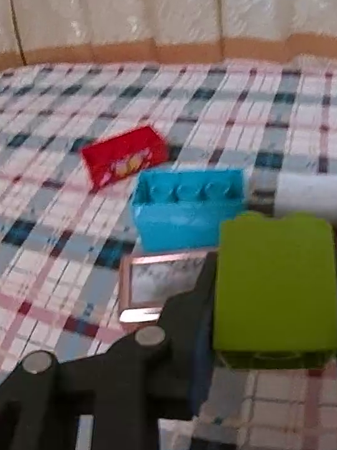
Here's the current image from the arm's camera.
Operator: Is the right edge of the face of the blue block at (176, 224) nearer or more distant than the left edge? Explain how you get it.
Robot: Normal (right, down, forward): (-0.13, 0.65, -0.75)
Result: Nearer.
